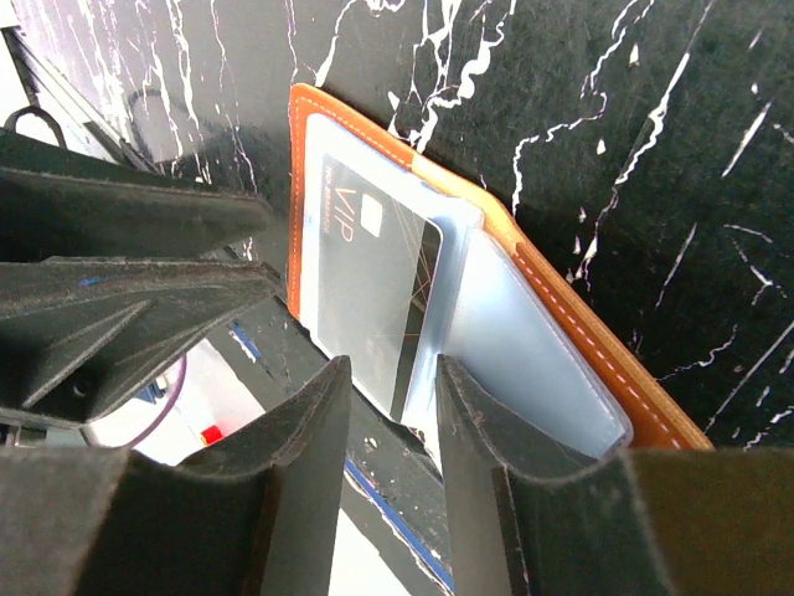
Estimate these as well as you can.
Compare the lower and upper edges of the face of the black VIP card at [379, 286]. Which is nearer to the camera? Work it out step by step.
Normal (right, down, forward): x=-0.75, y=0.34, z=-0.56
Result: upper

